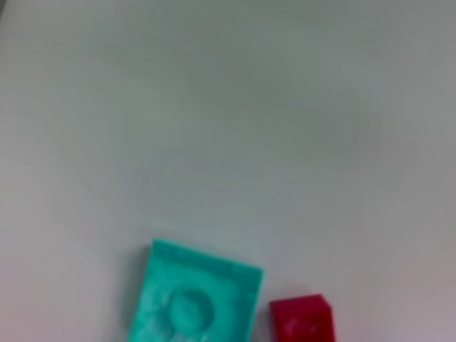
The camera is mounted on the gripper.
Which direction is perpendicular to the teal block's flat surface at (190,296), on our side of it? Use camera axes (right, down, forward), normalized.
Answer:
x=0.04, y=-0.09, z=-1.00
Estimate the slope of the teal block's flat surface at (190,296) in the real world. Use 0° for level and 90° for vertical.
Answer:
4 degrees.
